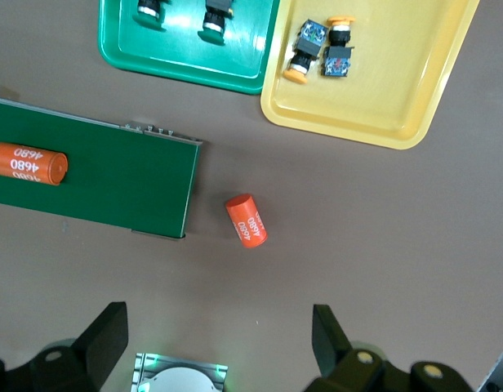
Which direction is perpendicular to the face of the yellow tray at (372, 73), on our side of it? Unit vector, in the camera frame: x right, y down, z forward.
[0.04, 0.35, -0.94]
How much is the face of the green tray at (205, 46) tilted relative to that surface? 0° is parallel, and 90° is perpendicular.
1°
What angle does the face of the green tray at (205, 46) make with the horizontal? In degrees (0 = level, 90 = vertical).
1°
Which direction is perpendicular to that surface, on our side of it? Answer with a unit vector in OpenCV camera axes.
[0.05, 0.33, -0.94]
